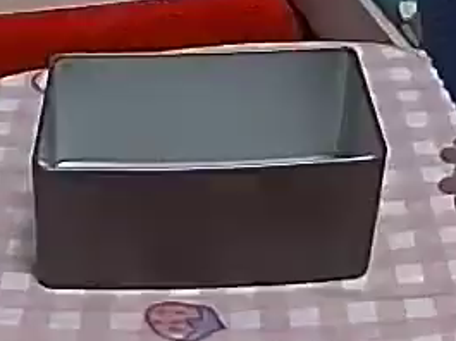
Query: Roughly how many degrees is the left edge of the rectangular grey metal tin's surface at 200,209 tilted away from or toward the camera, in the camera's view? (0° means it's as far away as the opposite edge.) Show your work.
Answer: Normal (right, down, forward): [0.07, 0.59, -0.80]
Result: Toward by 3°
